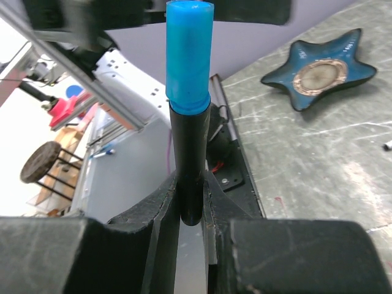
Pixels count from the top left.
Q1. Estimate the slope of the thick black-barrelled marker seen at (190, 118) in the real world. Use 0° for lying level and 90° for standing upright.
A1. 56°

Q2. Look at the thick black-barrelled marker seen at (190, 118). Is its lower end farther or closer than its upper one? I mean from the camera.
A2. Farther

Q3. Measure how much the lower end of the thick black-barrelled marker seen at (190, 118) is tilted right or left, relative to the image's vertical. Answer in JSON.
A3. {"direction": "right", "degrees": 1}

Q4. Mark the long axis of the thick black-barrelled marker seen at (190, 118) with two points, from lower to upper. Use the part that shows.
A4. (192, 225) and (187, 0)

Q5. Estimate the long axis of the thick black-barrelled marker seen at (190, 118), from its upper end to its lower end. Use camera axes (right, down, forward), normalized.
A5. (0.00, 0.78, 0.63)

